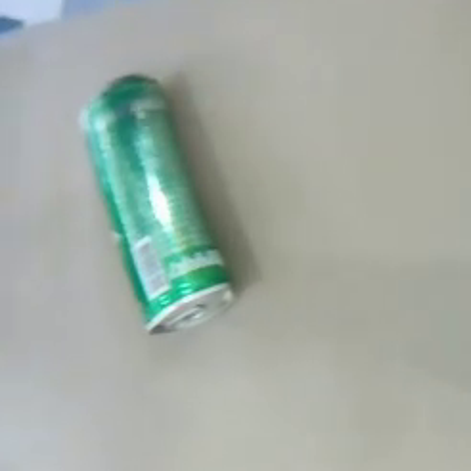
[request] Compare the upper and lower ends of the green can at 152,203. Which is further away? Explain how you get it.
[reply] Ends: upper 114,82; lower 198,321
Axis, lower to upper (right, down, forward): (-0.39, -0.87, 0.31)
Result: Upper.
